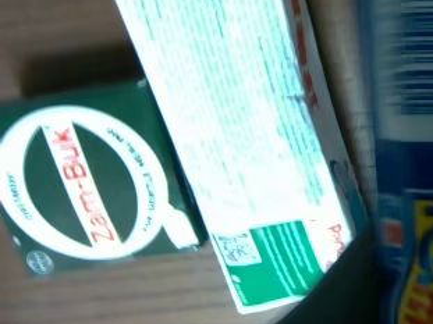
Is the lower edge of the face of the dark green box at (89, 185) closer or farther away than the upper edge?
farther away
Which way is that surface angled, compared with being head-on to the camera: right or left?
left
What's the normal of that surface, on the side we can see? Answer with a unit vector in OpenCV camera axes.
(-0.39, 0.38, -0.84)
